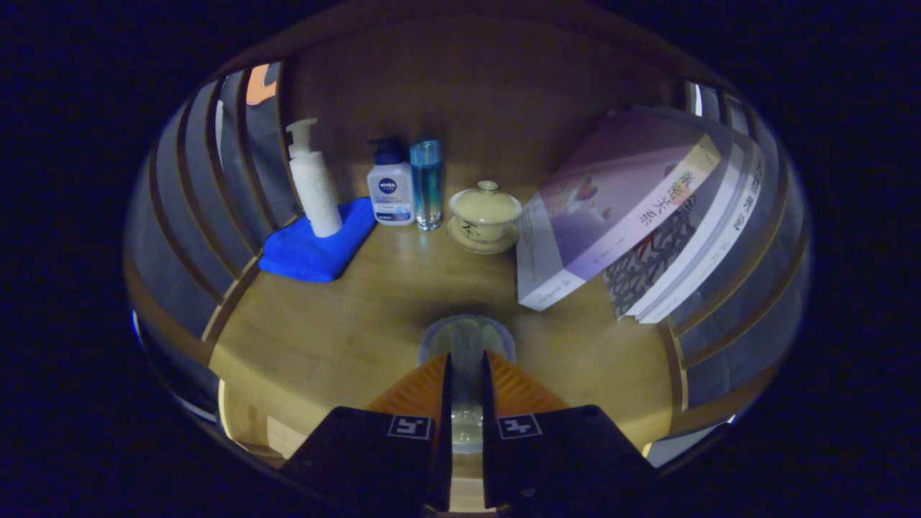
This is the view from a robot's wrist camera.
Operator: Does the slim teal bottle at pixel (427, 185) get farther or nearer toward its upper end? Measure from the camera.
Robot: Nearer
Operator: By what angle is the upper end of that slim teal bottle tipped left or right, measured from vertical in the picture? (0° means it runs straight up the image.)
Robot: Left by 3°
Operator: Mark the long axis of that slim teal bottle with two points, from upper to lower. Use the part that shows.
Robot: (425, 140) and (430, 230)
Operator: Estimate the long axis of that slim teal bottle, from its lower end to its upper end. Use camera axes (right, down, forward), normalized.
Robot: [0.03, -0.67, -0.75]
